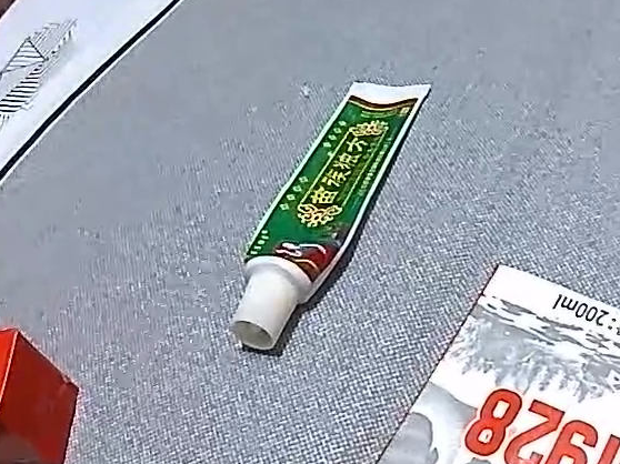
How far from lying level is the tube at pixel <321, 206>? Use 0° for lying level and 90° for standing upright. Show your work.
Ends: upper <406, 72>; lower <242, 345>
Axis, lower to upper (right, down, forward): x=0.37, y=-0.65, z=0.66
Up: x=-0.23, y=-0.65, z=-0.72
Result: 8°
